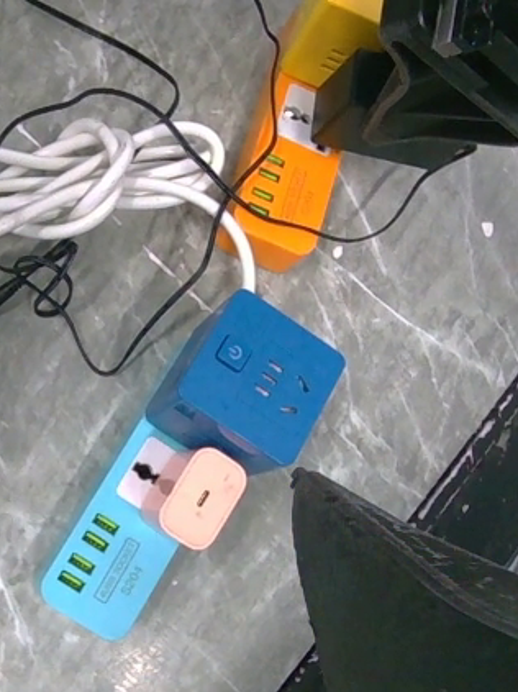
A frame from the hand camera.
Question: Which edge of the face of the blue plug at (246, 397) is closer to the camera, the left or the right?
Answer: the left edge

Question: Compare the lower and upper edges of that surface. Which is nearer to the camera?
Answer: the lower edge

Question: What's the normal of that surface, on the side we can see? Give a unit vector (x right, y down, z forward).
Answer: (0.37, -0.25, -0.89)

